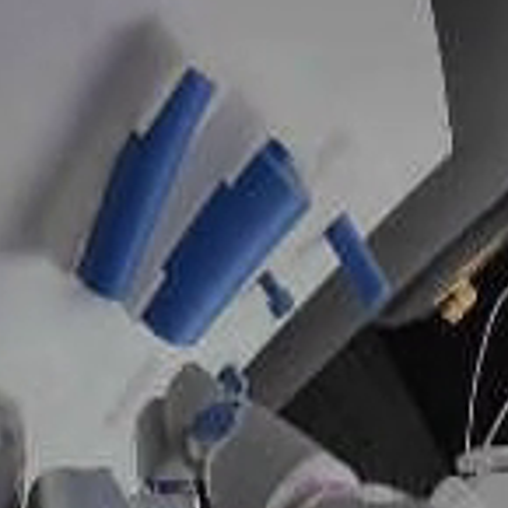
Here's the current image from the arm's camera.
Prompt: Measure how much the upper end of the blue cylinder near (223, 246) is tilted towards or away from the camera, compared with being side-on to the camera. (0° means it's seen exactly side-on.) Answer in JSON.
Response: {"direction": "towards", "degrees": 18}

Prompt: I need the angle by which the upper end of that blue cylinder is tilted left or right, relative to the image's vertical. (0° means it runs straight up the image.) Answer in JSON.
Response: {"direction": "right", "degrees": 38}

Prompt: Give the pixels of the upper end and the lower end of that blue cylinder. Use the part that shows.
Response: (293, 161) and (156, 333)

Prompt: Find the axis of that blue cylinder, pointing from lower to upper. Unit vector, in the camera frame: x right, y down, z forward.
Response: (0.69, -0.67, -0.27)

